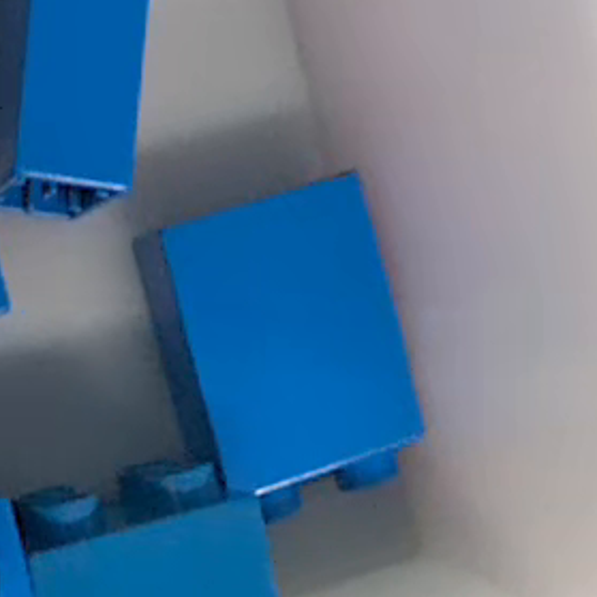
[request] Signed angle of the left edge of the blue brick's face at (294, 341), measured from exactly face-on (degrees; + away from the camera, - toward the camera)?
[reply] -20
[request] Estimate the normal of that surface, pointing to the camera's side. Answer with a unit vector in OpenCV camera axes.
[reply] x=0.35, y=-0.05, z=-0.93
